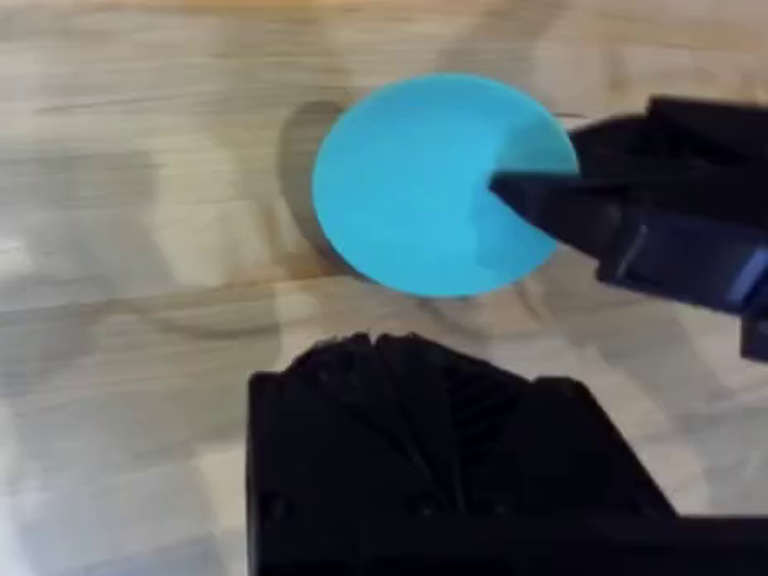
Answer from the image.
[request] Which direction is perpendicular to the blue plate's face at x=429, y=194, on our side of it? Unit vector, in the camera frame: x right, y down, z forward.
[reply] (-0.11, 0.47, -0.88)
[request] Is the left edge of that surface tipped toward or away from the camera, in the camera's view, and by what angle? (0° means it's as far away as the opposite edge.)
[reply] away by 3°
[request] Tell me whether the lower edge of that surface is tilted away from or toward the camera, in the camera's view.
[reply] away
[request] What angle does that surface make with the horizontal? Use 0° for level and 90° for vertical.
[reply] 46°
